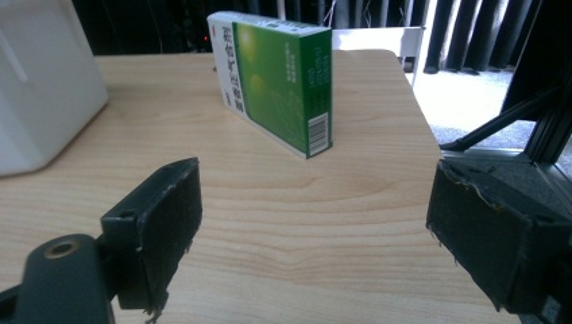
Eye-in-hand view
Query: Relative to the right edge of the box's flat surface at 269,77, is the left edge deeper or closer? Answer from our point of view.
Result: deeper
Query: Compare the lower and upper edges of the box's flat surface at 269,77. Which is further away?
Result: the lower edge
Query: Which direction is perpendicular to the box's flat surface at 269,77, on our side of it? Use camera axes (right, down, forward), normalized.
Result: (-0.80, 0.39, -0.47)
